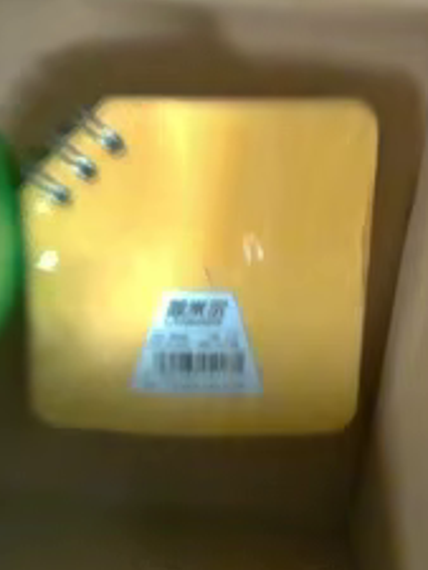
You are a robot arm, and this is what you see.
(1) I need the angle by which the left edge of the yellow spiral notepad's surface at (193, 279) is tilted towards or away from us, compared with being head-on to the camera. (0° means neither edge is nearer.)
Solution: 0°
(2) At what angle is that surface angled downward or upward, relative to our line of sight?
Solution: Down by 18°
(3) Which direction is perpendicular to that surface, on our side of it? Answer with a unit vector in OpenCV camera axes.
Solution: (0.02, 0.31, -0.95)
